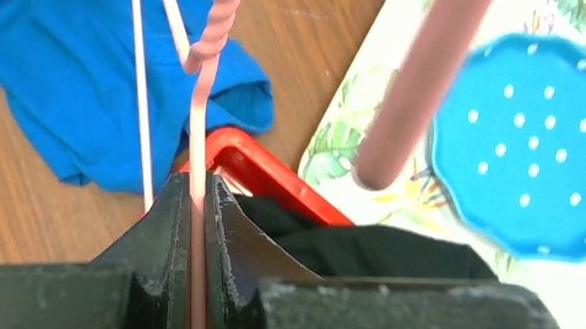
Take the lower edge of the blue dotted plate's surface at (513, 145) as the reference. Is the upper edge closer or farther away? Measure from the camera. Farther away
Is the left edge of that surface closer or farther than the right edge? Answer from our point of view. Closer
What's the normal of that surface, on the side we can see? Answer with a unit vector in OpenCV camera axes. x=0.22, y=-0.10, z=-0.97
